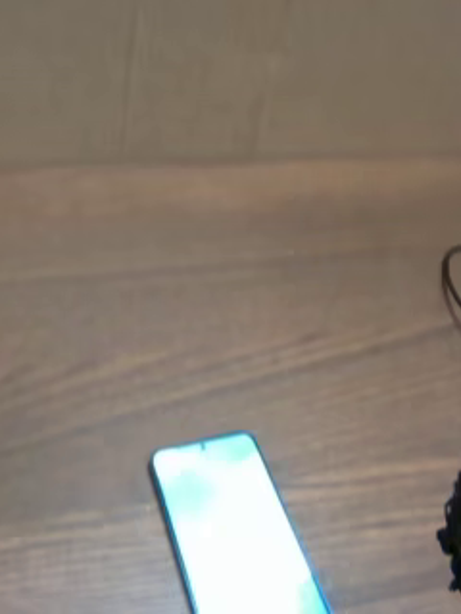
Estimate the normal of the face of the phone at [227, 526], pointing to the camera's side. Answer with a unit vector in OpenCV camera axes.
(0.17, -0.67, -0.73)
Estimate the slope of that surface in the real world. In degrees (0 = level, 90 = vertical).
2°
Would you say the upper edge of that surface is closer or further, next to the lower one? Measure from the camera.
further
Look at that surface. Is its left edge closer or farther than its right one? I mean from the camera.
closer
